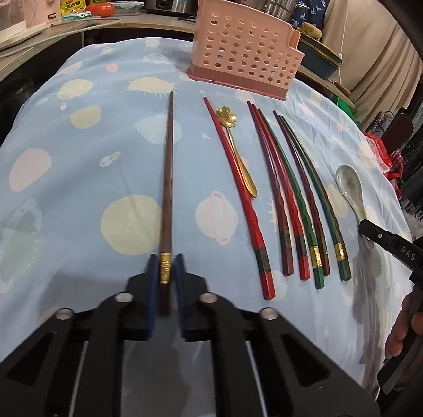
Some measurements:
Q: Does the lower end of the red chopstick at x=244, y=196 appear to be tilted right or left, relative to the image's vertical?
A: Right
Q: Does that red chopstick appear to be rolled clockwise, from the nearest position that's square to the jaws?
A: No
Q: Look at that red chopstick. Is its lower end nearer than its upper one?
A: Yes
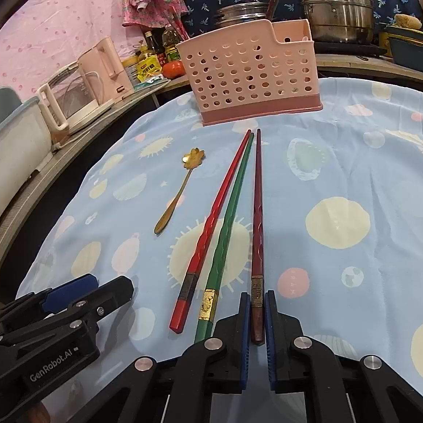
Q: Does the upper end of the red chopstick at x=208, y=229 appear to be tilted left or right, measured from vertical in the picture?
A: Right
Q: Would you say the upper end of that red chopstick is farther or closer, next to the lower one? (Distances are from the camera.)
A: Farther
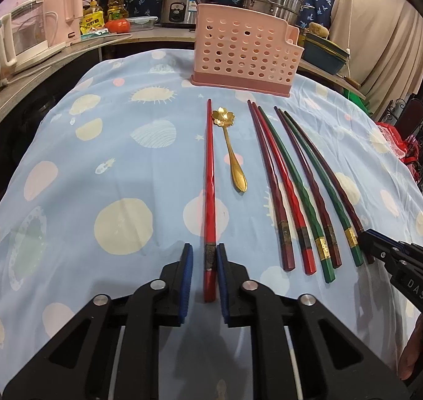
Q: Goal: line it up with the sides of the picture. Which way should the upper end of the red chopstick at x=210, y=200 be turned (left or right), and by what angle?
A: 0 degrees
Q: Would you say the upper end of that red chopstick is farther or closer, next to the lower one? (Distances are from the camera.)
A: Farther
